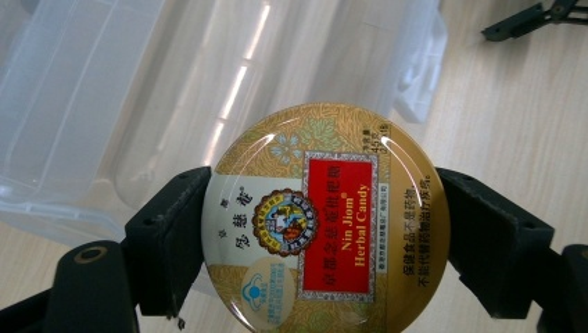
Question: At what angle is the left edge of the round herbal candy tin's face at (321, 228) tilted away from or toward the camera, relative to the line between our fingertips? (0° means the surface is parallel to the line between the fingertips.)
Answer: 1 degree away

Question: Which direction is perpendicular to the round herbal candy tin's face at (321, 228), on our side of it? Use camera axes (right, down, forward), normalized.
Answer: x=-0.02, y=-0.08, z=-1.00

